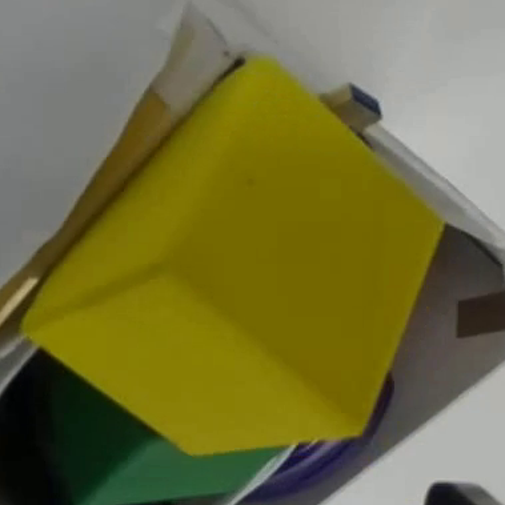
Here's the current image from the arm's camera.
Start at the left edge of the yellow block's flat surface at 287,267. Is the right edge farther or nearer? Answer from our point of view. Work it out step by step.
Normal (right, down, forward): [0.64, -0.28, -0.72]
Result: Farther
